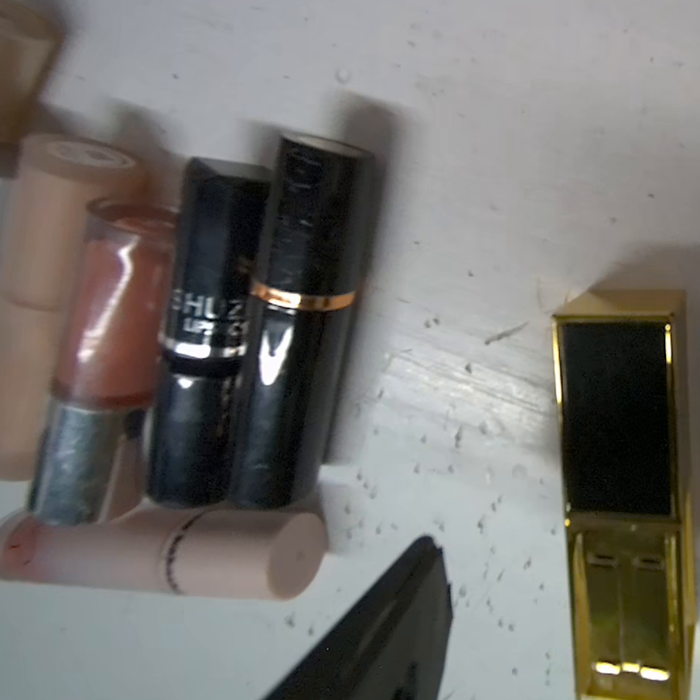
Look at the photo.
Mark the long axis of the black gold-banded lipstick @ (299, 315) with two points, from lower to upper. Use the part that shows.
(269, 508) and (327, 139)
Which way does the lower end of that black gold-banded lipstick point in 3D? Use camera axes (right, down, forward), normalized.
x=-0.12, y=0.90, z=0.41
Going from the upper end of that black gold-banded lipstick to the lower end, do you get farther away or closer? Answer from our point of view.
farther away
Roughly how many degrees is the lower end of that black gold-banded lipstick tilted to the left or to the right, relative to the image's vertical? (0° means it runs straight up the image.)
left by 9 degrees
